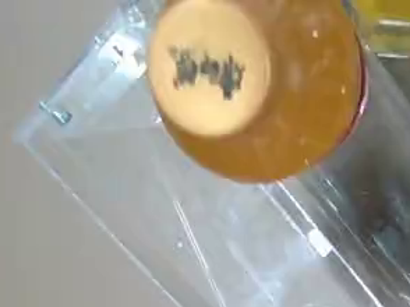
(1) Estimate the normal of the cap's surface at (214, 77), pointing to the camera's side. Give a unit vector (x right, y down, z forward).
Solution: [-0.24, 0.10, -0.97]
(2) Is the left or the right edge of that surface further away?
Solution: Left.
